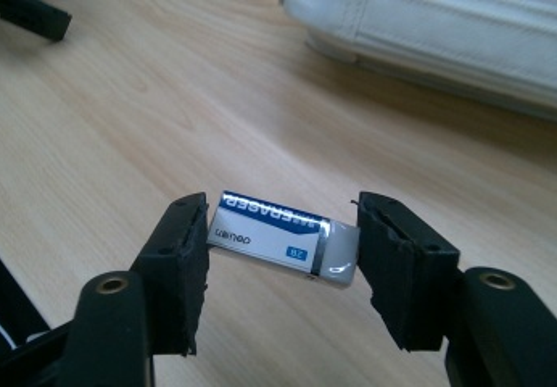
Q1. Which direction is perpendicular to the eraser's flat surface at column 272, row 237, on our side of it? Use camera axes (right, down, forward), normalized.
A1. x=0.03, y=-0.27, z=-0.96

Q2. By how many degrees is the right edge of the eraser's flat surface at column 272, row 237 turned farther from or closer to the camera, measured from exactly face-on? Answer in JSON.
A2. {"direction": "farther", "degrees": 1}

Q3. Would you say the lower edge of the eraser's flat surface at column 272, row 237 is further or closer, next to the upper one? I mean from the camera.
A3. Closer.

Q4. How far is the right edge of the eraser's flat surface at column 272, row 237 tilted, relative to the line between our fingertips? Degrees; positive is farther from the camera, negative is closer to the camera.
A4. -3

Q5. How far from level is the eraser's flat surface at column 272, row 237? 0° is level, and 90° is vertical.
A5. 14 degrees.

